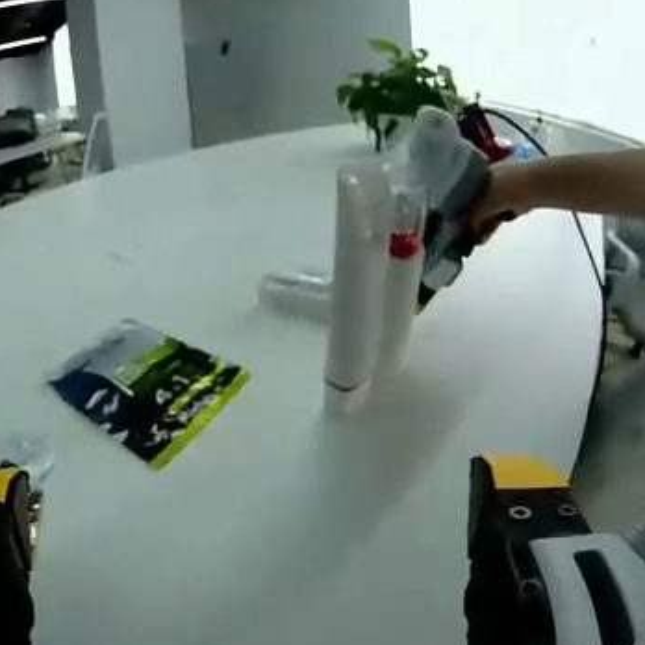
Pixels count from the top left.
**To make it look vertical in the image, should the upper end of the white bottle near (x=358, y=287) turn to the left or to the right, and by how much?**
Turn it to the left by 6 degrees.

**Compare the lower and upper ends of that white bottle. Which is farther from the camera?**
The lower end.

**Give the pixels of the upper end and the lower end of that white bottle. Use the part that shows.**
(x=366, y=159) and (x=342, y=415)

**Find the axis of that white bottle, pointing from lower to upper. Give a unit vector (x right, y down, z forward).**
[0.05, -0.83, -0.55]

